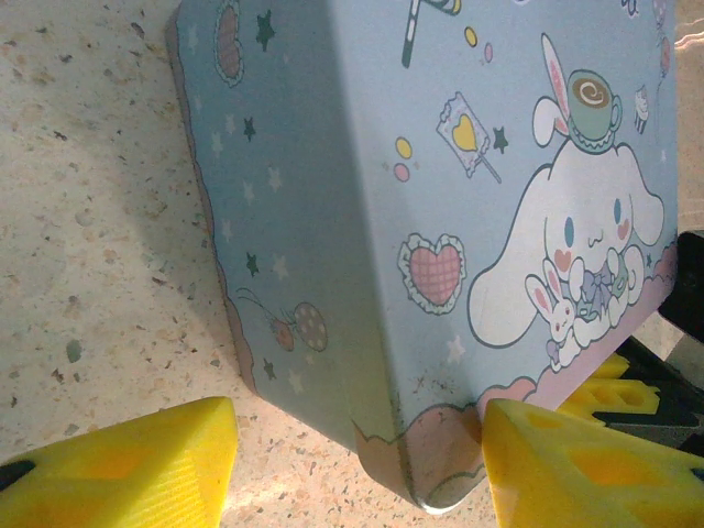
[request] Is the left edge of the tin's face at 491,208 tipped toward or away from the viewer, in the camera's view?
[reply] Toward the viewer.
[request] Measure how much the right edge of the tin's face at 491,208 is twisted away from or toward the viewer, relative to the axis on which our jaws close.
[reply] Away from the viewer by 39°.
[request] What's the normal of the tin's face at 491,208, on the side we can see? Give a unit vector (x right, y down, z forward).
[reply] [0.61, 0.05, -0.79]
